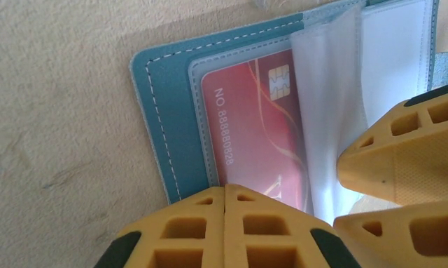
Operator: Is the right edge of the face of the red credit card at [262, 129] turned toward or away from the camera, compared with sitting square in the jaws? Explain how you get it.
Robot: Normal (right, down, forward): [0.49, 0.30, -0.82]
Line between the fingertips: [1.00, 0.01, 0.01]
Result: away from the camera
